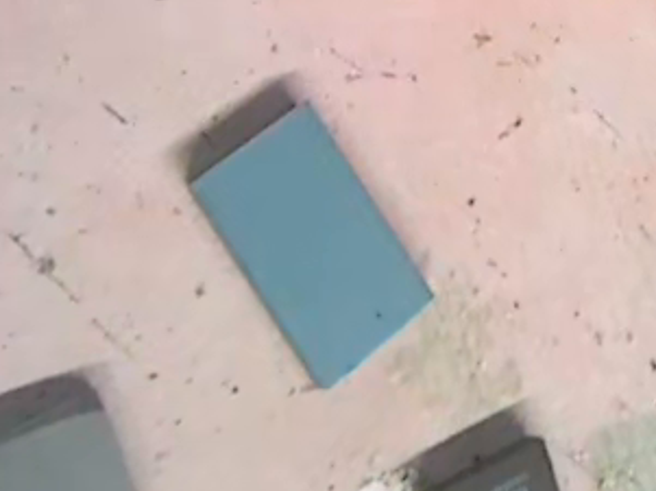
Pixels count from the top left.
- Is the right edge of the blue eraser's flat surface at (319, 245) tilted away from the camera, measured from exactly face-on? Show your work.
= Normal (right, down, forward): [0.22, -0.03, -0.98]
Result: Yes
